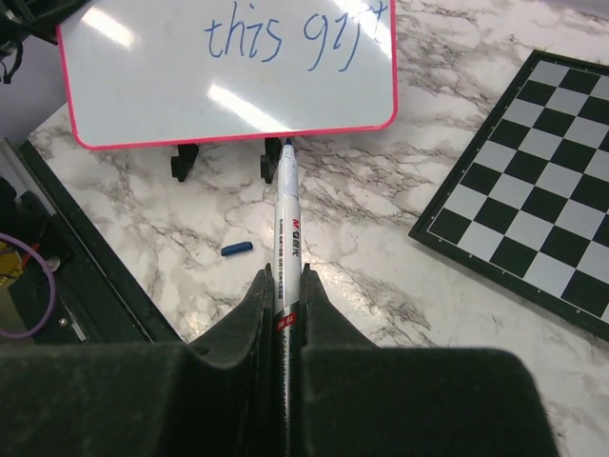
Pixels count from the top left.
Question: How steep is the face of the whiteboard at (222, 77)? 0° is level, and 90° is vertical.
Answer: 37°.

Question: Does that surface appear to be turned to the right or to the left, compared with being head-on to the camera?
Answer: Left.

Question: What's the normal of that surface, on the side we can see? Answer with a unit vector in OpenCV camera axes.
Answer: [-0.14, 0.18, -0.97]

